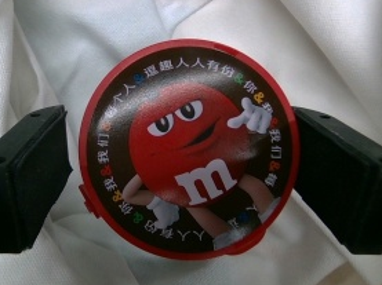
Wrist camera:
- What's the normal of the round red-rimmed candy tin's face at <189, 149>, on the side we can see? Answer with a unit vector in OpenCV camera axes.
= (0.13, 0.06, -0.99)
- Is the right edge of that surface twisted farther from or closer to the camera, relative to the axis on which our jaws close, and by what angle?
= farther by 1 degree
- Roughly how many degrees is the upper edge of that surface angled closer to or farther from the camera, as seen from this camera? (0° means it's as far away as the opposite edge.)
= closer by 5 degrees
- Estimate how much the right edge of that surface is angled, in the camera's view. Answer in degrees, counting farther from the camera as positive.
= 7
